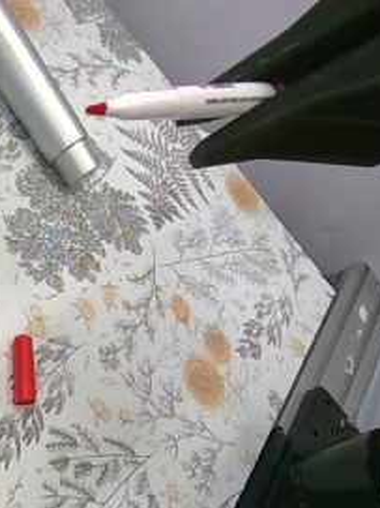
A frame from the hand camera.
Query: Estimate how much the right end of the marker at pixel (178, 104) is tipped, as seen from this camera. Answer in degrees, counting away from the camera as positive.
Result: 44
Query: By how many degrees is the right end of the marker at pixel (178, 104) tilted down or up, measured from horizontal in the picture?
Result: up by 4 degrees
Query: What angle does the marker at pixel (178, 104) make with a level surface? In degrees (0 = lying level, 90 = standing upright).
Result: 12 degrees
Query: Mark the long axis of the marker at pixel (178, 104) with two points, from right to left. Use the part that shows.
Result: (275, 97) and (87, 110)
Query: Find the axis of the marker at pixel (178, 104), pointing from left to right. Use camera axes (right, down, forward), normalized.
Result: (0.71, -0.10, 0.69)
